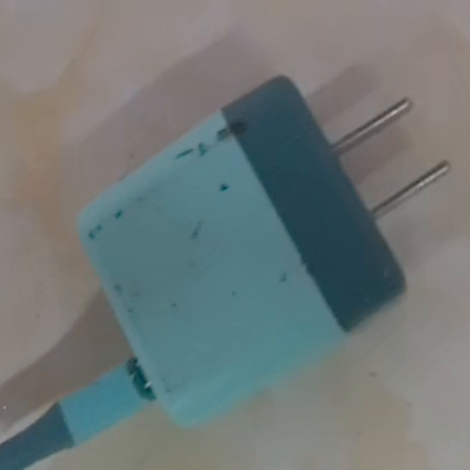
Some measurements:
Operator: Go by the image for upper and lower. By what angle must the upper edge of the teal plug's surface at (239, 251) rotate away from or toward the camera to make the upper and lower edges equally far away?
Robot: turn it 5° toward the camera
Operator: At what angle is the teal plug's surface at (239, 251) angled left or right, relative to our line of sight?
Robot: 11° left
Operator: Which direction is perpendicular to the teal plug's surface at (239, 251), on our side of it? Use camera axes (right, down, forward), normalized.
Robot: x=-0.20, y=-0.11, z=-0.97
